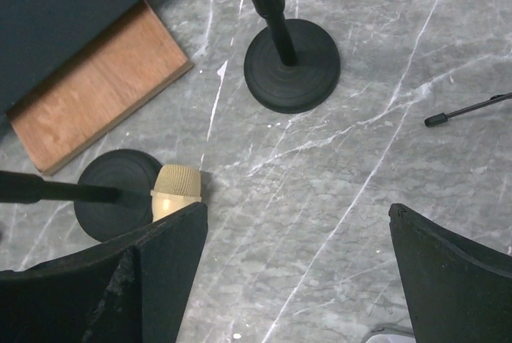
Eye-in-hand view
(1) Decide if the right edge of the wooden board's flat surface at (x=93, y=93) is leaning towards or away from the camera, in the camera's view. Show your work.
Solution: Normal (right, down, forward): (-0.26, -0.13, -0.96)
Result: towards the camera
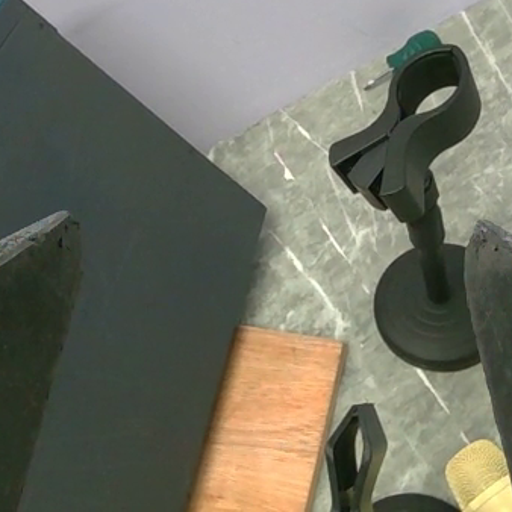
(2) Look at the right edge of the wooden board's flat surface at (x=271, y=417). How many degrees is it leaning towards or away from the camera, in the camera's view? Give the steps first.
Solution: Normal (right, down, forward): (-0.28, -0.50, -0.82)
Result: towards the camera by 16°
